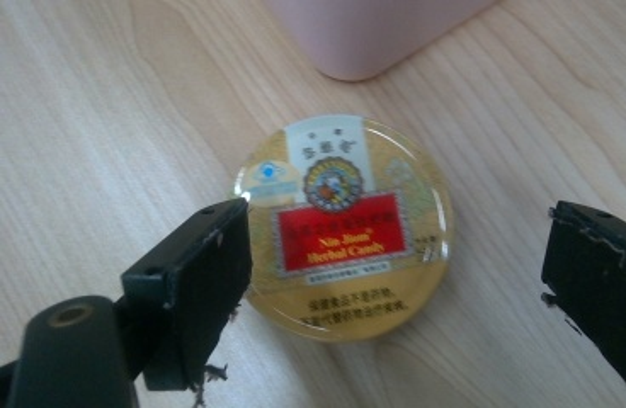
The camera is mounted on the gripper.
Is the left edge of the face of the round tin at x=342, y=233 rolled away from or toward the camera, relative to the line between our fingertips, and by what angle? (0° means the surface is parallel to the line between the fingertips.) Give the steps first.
Normal (right, down, forward): [-0.09, -0.19, -0.98]
Line between the fingertips: [0.99, 0.01, -0.12]
Result: Toward the camera by 2°.
